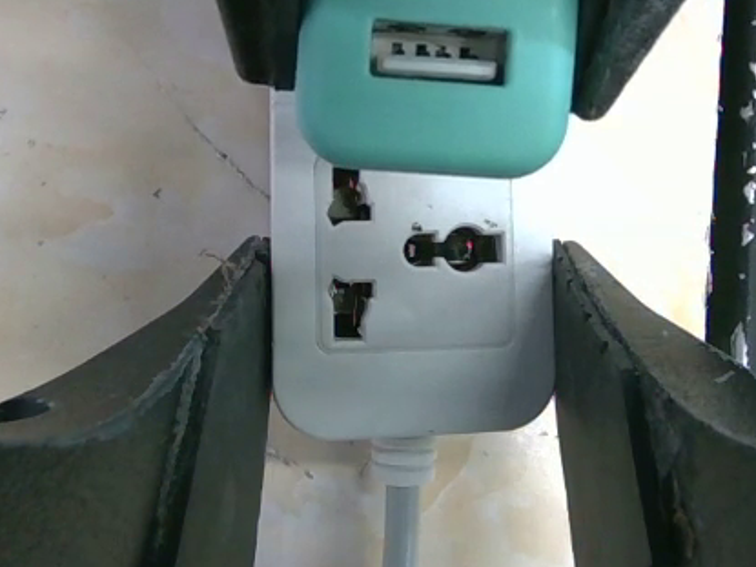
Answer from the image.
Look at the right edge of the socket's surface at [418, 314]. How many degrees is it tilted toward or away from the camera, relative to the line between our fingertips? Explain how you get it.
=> Normal (right, down, forward): [0.07, 0.10, -0.99]
Line between the fingertips: [1.00, 0.01, -0.05]
Result: Away from the camera by 7 degrees
